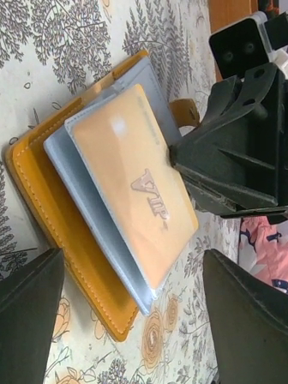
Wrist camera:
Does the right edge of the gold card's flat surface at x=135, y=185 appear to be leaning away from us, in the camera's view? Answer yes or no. yes
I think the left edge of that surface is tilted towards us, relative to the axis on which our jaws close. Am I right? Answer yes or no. yes
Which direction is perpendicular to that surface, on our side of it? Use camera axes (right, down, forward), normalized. x=0.80, y=-0.08, z=-0.59
